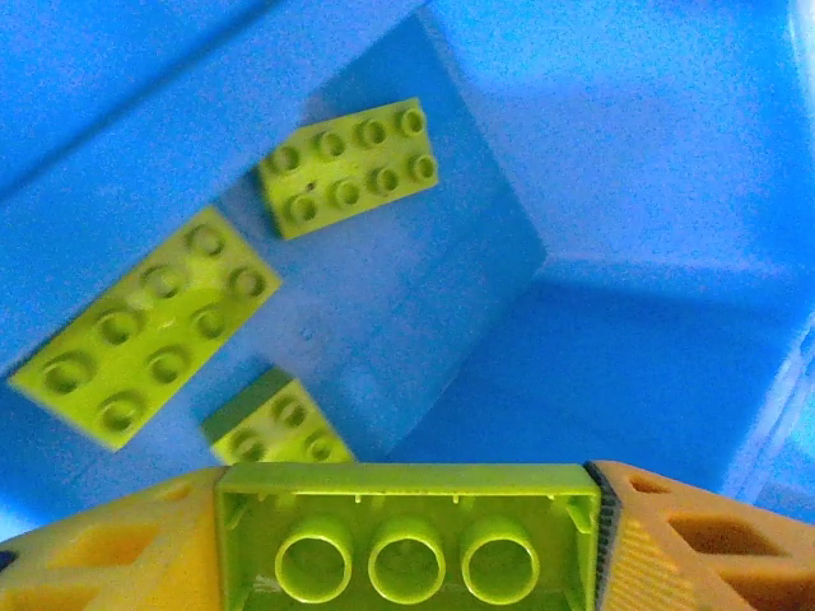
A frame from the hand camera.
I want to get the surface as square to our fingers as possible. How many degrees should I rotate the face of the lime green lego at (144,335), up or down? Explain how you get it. Normal (right, down, forward): x=0.58, y=0.09, z=-0.81
Fingers: x=-0.01, y=-0.44, z=0.90
Result: Turn it down by 19°
